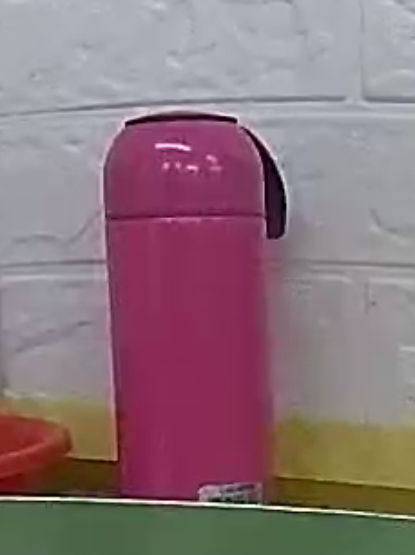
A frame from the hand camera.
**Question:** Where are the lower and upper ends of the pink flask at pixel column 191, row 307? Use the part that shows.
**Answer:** column 204, row 503 and column 177, row 112

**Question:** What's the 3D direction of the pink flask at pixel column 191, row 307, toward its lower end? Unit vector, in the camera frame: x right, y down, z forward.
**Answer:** x=0.06, y=1.00, z=0.03

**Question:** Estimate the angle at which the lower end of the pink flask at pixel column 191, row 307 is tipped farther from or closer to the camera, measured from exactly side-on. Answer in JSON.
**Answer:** {"direction": "farther", "degrees": 3}

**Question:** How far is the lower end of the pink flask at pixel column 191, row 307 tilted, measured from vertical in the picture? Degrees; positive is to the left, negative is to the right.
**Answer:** -4

